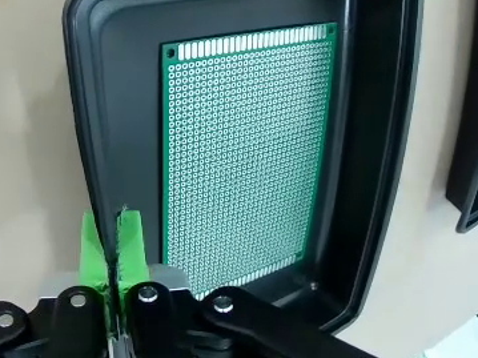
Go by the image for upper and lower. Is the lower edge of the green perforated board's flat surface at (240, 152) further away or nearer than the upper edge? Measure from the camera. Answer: further away
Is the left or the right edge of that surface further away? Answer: right
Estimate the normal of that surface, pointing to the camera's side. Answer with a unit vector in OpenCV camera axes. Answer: [0.53, 0.46, -0.71]
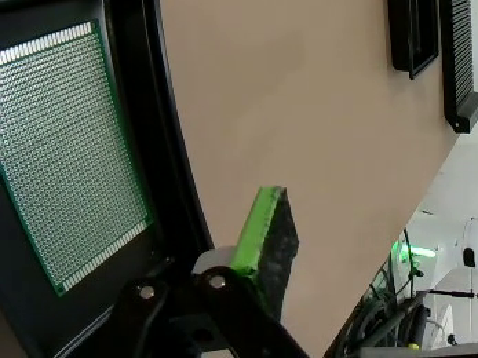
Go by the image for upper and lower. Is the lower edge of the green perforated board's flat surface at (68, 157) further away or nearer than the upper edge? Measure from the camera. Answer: further away
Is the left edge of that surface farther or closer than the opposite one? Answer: closer
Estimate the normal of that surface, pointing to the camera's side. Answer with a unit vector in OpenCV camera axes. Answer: [0.80, 0.11, -0.59]
